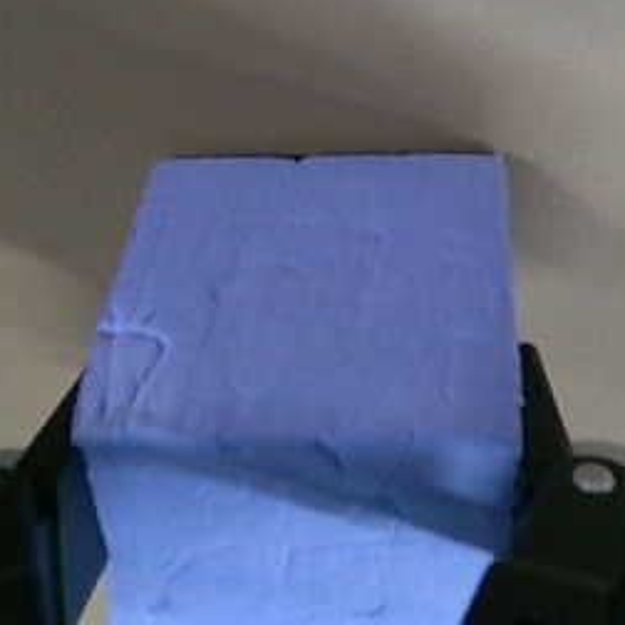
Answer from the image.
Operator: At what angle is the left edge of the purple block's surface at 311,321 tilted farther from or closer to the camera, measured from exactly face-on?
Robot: farther by 6 degrees
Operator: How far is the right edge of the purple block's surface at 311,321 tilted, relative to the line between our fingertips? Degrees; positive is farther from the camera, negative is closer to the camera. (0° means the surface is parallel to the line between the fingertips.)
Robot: -1
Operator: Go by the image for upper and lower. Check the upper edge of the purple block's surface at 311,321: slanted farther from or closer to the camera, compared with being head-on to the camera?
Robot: farther
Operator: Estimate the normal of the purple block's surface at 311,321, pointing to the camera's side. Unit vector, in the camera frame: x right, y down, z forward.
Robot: [-0.08, -0.66, -0.74]
